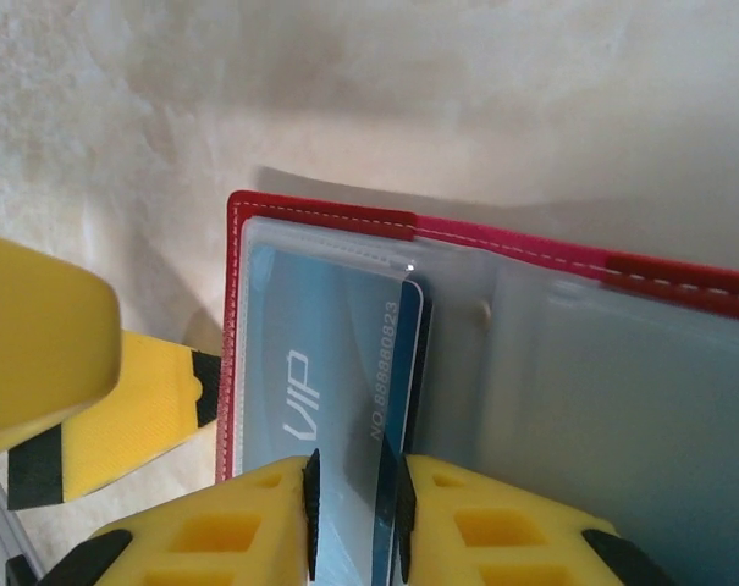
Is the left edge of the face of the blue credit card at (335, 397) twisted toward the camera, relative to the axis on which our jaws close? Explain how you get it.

Normal (right, down, forward): [-0.64, 0.04, -0.77]
Line between the fingertips: [1.00, 0.00, 0.03]
Result: No

